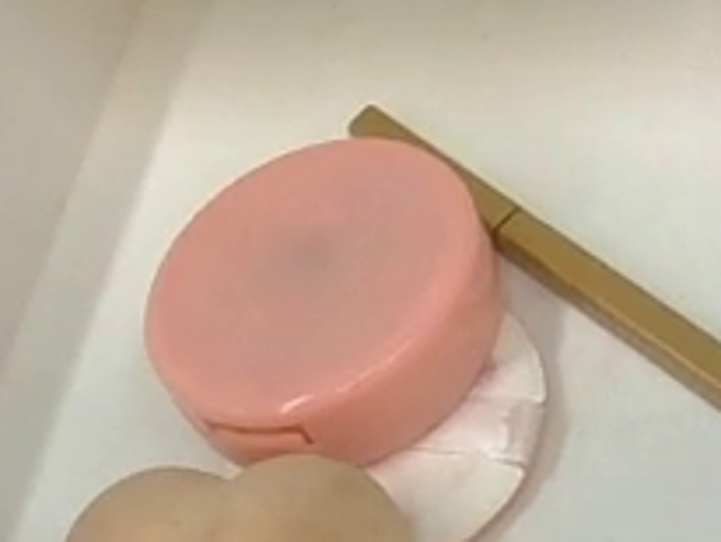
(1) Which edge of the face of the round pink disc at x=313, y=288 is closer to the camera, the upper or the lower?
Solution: Lower.
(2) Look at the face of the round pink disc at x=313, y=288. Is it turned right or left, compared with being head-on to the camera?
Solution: Left.
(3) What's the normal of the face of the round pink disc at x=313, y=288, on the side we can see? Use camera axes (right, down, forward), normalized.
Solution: x=-0.33, y=-0.64, z=-0.69
